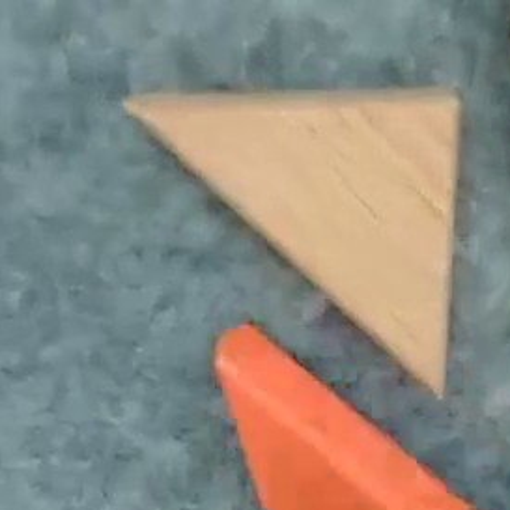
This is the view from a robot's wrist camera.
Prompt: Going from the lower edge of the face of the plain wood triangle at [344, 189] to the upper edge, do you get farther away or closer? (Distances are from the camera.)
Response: closer

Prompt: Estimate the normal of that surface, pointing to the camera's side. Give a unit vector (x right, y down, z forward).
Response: x=-0.08, y=0.33, z=-0.94

